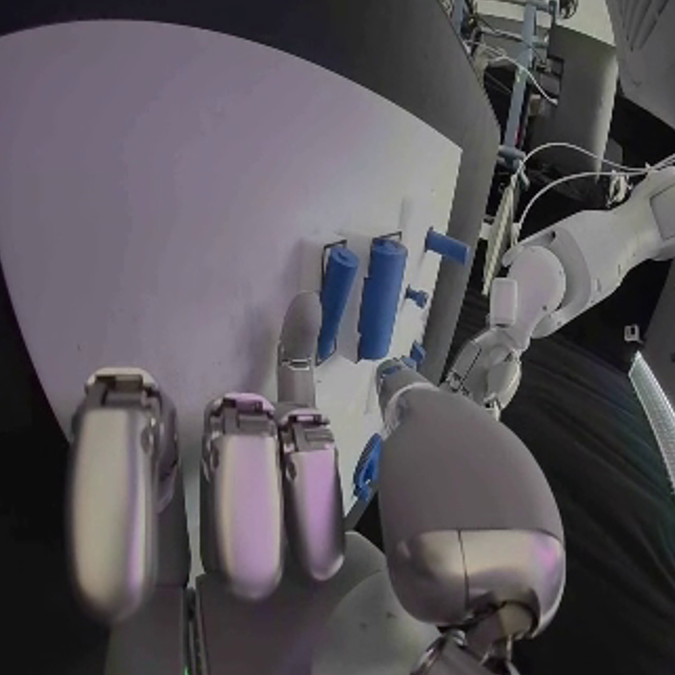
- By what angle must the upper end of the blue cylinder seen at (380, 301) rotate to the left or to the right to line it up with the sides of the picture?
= Turn it to the left by 11 degrees
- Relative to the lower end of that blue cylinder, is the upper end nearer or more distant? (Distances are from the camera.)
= Nearer
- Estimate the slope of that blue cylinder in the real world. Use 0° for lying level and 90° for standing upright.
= 4 degrees
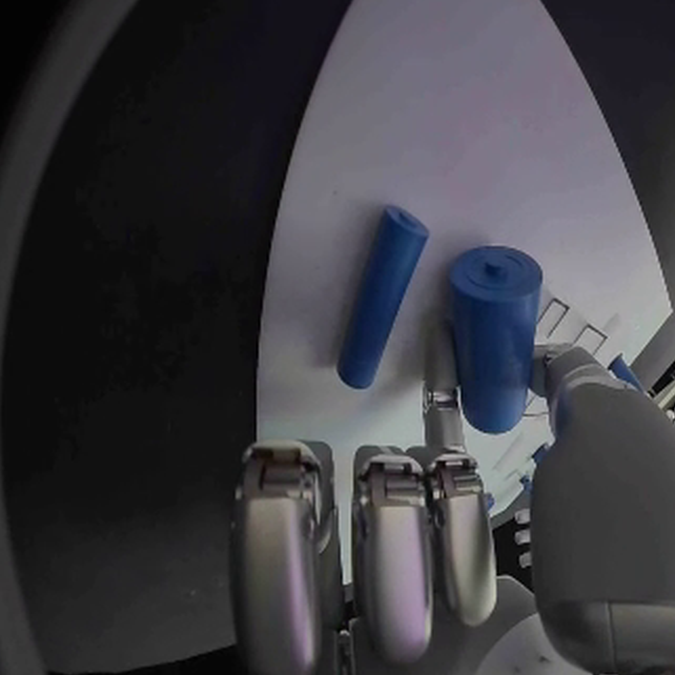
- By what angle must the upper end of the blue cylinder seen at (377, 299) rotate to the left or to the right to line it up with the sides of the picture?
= Turn it to the left by 18 degrees
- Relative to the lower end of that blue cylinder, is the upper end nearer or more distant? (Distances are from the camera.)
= Nearer
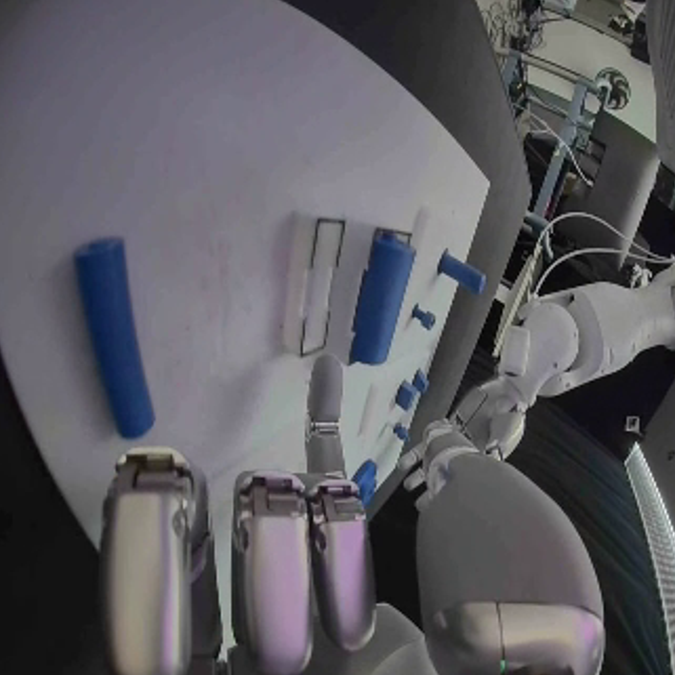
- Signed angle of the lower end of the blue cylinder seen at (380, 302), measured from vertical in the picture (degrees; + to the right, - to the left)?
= -13
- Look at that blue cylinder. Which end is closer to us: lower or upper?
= The upper end
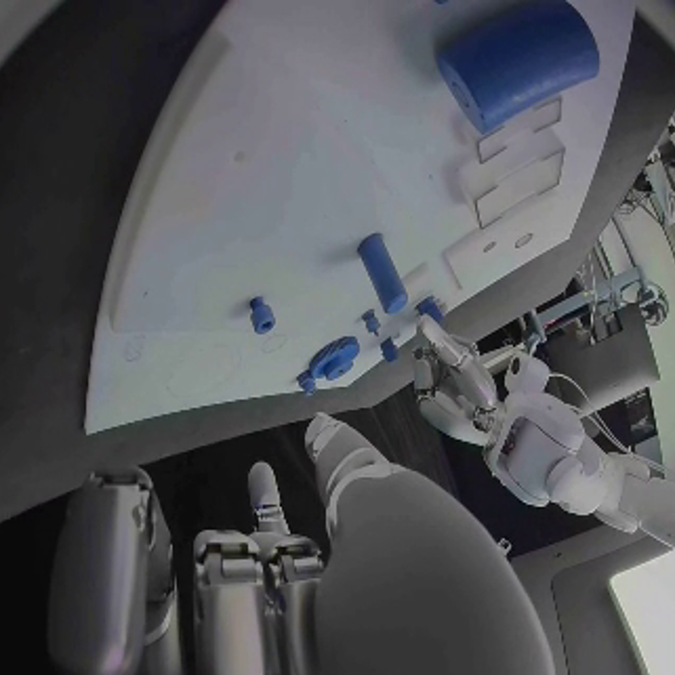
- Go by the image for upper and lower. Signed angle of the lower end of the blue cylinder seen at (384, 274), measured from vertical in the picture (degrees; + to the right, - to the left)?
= 25
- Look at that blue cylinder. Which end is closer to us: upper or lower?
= The lower end
